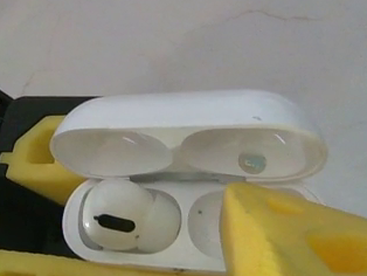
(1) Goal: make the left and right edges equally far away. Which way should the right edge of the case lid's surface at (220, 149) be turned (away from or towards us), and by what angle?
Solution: Turn it away from us by 6 deg
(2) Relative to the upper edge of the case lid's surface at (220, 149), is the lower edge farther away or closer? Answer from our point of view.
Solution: Farther away
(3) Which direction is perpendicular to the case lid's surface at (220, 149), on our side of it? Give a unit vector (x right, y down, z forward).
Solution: [-0.12, 0.76, -0.64]
